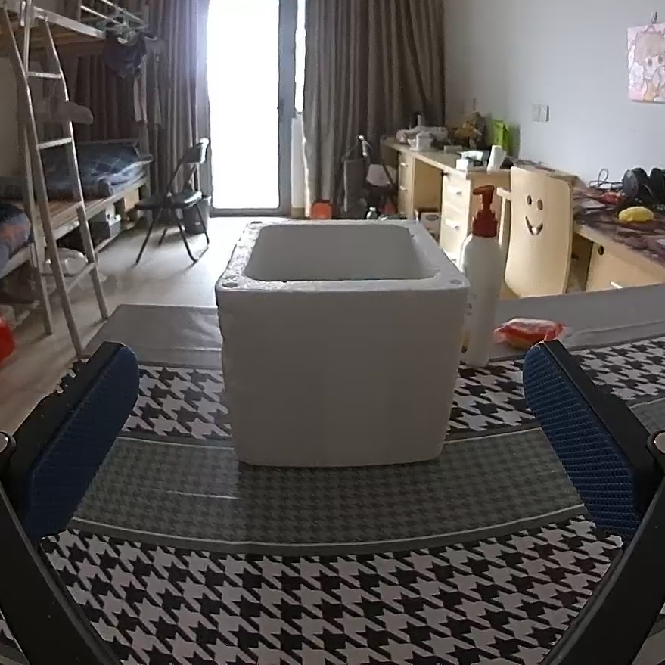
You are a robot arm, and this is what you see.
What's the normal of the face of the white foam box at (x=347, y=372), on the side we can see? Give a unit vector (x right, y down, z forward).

[0.05, 0.48, -0.87]

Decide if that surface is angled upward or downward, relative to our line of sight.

Down.

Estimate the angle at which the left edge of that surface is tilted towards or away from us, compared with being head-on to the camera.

Towards by 5°.

